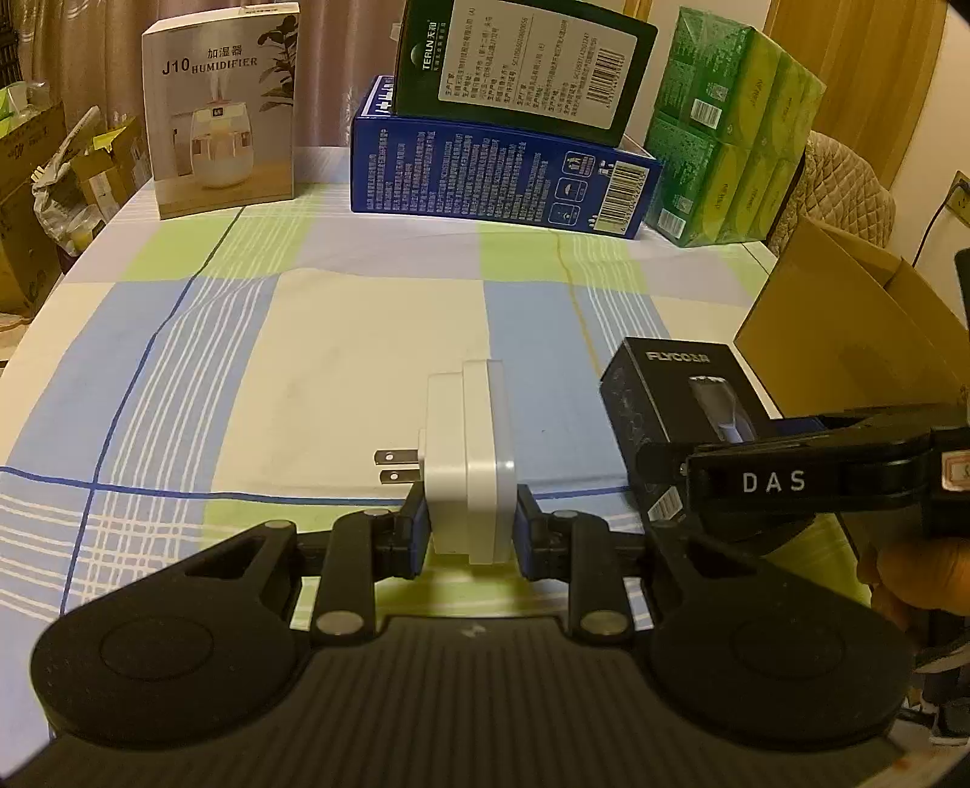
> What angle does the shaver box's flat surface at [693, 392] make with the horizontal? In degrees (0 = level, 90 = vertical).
5 degrees
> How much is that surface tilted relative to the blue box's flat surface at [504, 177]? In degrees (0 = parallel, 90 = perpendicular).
90 degrees
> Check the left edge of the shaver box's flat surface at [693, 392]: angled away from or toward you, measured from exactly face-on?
toward
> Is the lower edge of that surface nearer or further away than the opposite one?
nearer
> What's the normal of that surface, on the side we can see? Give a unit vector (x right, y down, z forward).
[0.11, -0.66, -0.74]
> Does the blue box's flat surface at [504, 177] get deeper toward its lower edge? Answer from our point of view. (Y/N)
Y
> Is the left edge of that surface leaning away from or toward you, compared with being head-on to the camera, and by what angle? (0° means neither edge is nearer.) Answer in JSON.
{"direction": "toward", "degrees": 11}
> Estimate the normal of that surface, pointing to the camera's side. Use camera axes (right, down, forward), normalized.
[0.14, 0.75, -0.65]
